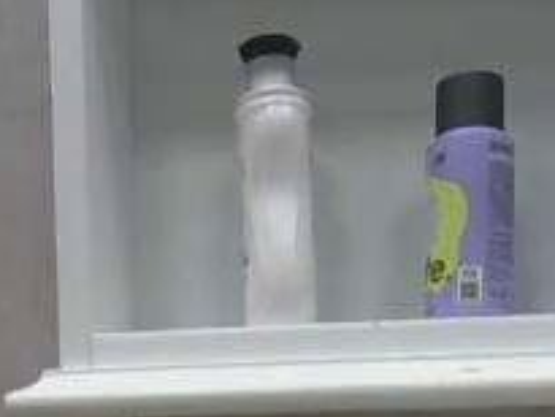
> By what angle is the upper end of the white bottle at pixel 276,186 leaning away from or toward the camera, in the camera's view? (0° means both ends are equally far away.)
20 degrees away.
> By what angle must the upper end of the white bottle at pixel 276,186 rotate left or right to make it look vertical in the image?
Turn it 2 degrees right.
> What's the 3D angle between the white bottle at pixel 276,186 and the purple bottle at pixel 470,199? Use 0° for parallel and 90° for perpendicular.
1 degree.
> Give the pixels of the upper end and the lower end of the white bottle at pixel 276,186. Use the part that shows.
271,35 and 281,324
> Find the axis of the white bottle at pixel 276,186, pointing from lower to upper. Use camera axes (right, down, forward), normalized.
x=-0.04, y=-0.95, z=0.31
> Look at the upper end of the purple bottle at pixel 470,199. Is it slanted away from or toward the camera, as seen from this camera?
Away.
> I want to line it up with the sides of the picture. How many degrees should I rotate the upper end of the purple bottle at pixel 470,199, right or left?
Turn it 2 degrees right.
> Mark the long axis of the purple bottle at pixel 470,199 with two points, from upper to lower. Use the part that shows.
467,73 and 474,317
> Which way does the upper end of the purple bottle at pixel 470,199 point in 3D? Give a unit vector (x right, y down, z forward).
x=-0.04, y=-0.95, z=0.32
